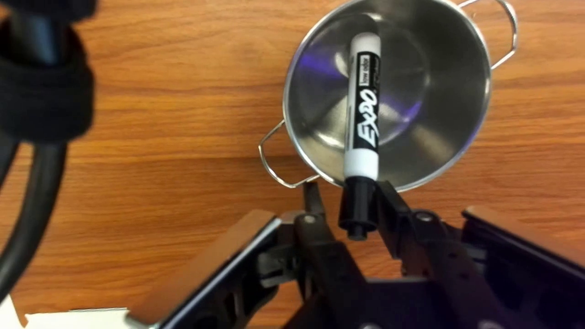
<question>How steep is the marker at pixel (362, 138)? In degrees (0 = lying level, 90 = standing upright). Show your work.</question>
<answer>Ends: lower (357, 240); upper (367, 32)
Axis, upper to lower (right, down, forward): x=-0.12, y=0.93, z=-0.35
Up: x=-0.02, y=0.31, z=-0.95
Result: 39°</answer>
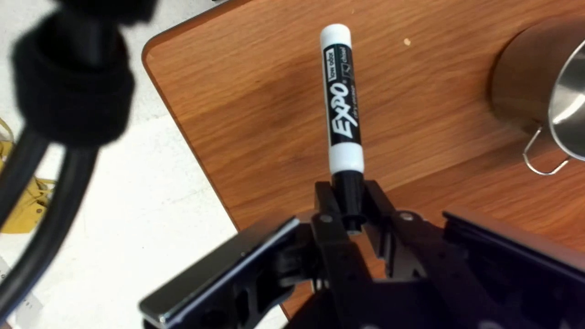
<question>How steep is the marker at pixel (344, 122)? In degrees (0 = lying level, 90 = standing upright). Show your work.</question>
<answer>Ends: lower (351, 214); upper (337, 23)
Axis, upper to lower (right, down, forward): x=0.01, y=0.94, z=-0.34
Up: x=0.05, y=0.37, z=-0.93
Result: 42°</answer>
